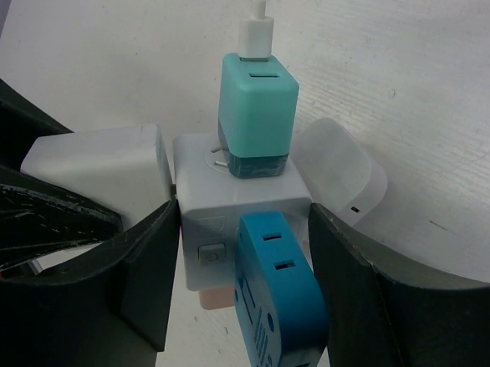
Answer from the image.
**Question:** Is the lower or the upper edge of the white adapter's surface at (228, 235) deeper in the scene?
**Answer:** Lower

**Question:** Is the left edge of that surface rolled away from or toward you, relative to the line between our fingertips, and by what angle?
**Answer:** 10 deg toward

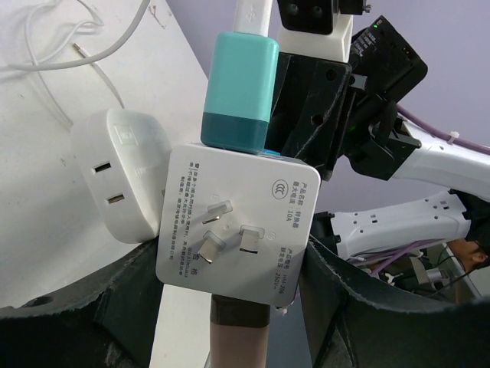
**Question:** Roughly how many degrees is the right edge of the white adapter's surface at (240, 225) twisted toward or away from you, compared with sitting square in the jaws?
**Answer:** 3 deg toward

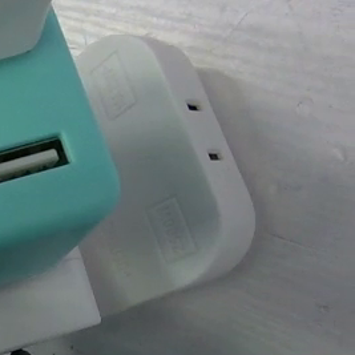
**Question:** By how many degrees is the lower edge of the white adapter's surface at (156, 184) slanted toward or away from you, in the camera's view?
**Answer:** 1 deg away

